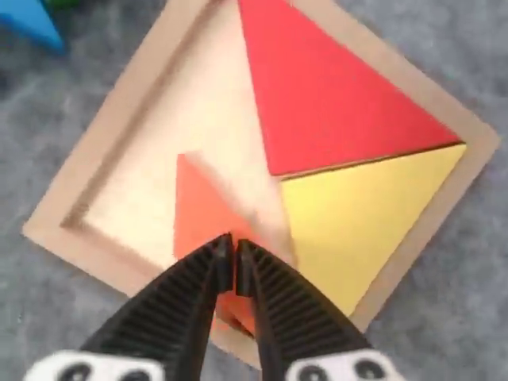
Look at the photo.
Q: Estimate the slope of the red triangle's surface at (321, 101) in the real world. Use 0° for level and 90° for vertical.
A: 1 degree.
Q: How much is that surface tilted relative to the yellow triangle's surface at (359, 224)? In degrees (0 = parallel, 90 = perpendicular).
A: 2 degrees.
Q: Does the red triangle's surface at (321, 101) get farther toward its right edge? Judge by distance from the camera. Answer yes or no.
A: Yes.
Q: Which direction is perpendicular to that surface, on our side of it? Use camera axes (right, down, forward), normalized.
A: x=0.11, y=0.11, z=-0.99
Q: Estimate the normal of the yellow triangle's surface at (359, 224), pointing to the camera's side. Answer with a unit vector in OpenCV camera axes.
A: x=0.09, y=0.14, z=-0.99
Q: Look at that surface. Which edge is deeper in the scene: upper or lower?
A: Lower.
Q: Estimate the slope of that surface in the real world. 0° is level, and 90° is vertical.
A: 1 degree.
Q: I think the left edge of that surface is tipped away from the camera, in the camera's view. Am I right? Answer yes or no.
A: No.
